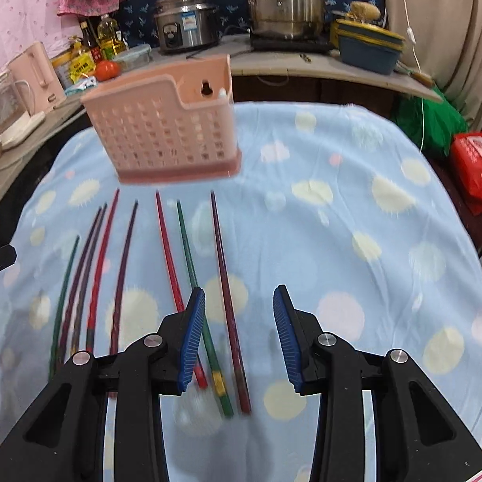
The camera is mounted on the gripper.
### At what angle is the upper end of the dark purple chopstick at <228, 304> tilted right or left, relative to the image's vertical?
left by 9 degrees

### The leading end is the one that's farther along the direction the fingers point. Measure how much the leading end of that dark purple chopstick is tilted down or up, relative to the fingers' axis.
up by 38 degrees

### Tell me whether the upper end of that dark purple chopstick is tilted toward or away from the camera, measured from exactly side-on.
away from the camera

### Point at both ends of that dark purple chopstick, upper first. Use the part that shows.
<212, 191> and <247, 415>

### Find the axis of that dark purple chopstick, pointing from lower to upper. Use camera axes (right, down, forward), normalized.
x=-0.17, y=-0.81, z=0.57

